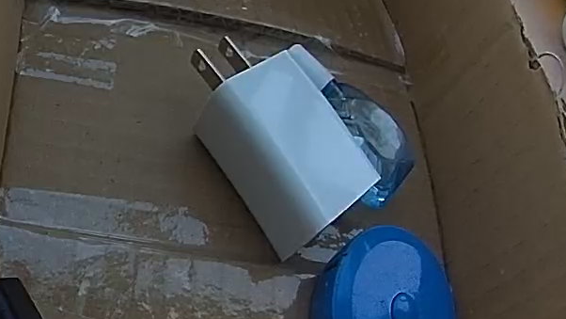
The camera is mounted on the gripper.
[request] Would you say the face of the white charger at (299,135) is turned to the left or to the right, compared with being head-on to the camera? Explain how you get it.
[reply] Normal (right, down, forward): x=0.49, y=-0.50, z=-0.71
Result: right
